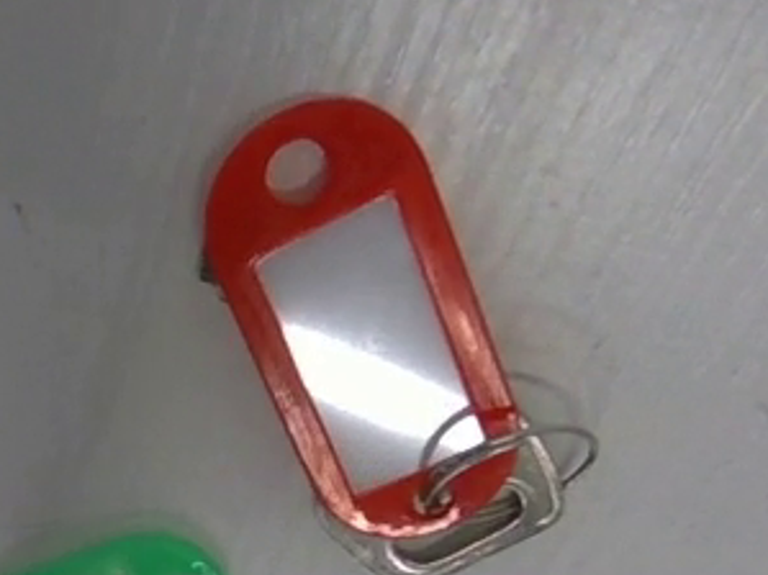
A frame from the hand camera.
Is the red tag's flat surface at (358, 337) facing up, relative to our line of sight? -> No
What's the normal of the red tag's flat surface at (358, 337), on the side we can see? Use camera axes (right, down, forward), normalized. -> x=0.17, y=0.28, z=-0.95
